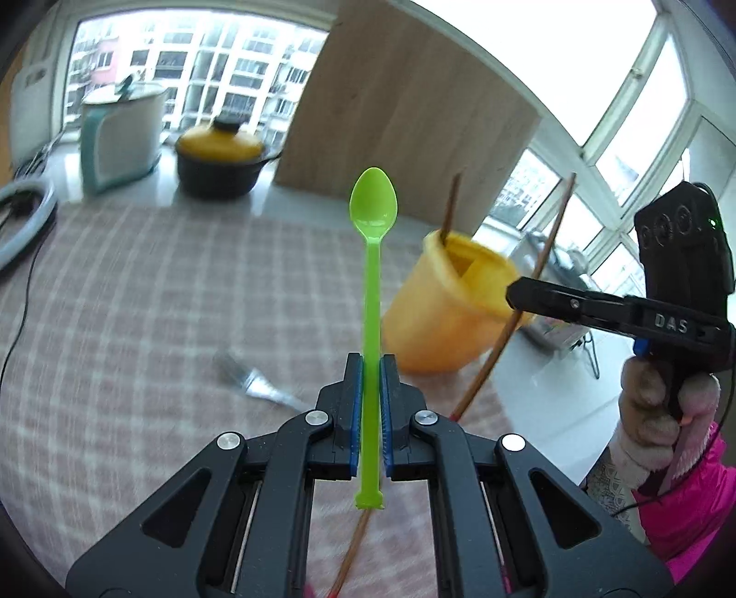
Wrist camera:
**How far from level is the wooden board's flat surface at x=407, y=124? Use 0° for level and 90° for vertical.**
83°

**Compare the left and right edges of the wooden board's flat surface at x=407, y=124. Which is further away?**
Right

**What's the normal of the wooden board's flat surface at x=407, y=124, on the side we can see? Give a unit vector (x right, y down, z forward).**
[0.31, 0.69, -0.66]

